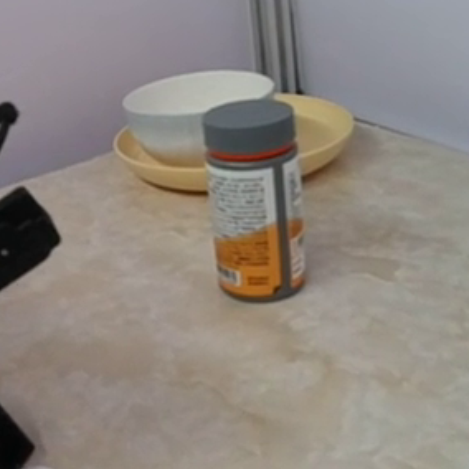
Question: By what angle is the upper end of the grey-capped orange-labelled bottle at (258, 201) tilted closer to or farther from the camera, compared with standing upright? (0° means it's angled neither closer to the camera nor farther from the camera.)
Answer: 0°.

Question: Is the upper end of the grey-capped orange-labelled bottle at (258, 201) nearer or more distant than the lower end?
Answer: Nearer.

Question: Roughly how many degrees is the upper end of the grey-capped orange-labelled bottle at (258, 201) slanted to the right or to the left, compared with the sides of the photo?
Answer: 4° left.

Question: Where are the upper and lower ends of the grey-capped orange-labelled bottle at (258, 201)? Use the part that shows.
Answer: (250, 100) and (263, 300)

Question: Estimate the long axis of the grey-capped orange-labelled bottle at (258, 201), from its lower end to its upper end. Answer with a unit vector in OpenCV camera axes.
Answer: [-0.07, -0.90, -0.42]

